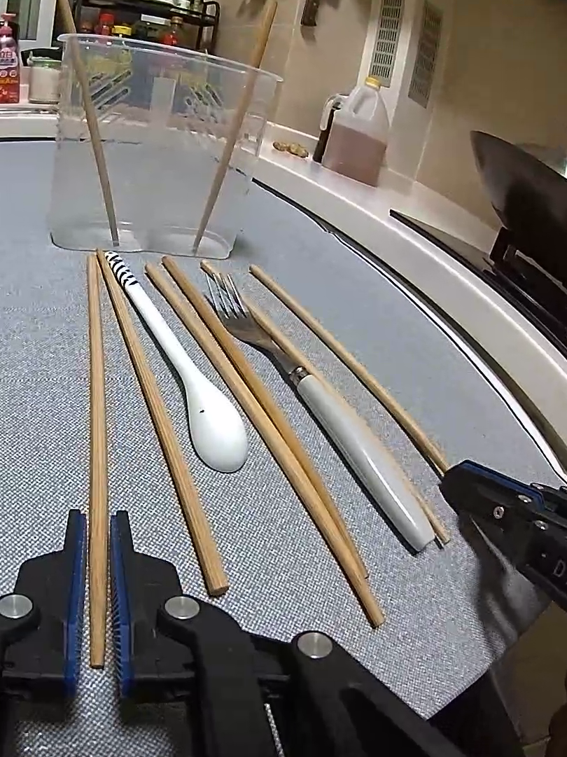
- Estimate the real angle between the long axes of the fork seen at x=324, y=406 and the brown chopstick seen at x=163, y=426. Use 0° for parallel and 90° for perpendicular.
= 8°
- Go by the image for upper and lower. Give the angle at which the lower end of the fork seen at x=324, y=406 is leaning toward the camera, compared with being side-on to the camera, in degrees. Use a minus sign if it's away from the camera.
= 35
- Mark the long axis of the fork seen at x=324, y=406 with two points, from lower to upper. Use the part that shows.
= x=431, y=541 and x=201, y=283
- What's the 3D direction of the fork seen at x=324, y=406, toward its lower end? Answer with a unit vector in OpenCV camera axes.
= [0.56, 0.59, -0.58]
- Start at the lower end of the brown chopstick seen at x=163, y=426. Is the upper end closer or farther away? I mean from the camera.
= farther away
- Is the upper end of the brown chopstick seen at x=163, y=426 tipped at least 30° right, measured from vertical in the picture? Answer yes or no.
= no
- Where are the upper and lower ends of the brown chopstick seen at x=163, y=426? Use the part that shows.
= x=101, y=259 and x=219, y=595
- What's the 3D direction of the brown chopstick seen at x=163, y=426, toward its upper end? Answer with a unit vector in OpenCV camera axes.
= [-0.44, -0.63, 0.64]
